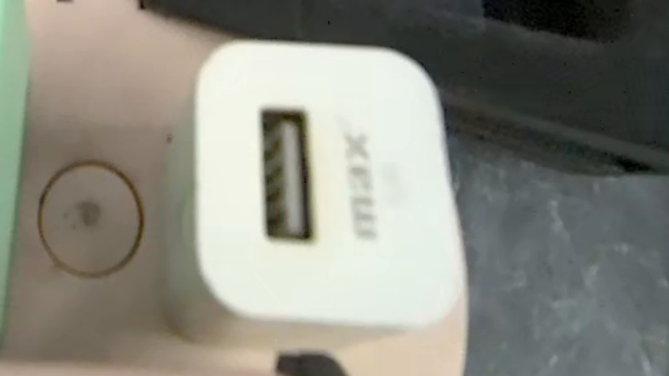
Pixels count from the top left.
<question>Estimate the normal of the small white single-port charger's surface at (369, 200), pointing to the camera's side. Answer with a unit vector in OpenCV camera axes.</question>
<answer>[0.28, -0.33, -0.90]</answer>
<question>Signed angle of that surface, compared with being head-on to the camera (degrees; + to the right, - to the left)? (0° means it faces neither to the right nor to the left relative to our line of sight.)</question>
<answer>19</answer>
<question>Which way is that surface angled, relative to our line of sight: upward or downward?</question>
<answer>Upward.</answer>
